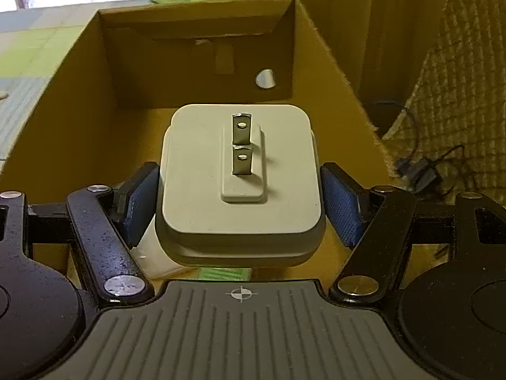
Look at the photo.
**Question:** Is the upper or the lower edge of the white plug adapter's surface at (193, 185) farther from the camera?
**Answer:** upper

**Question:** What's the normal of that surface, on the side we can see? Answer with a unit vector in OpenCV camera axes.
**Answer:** [0.05, -0.45, -0.89]

